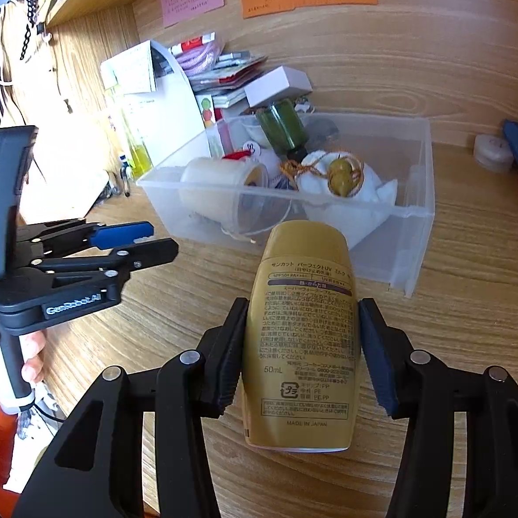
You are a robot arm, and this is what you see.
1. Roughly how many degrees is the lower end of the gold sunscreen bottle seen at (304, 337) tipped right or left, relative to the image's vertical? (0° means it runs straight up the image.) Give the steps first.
Ends: lower (298, 452); upper (309, 220)
Result: 3° left
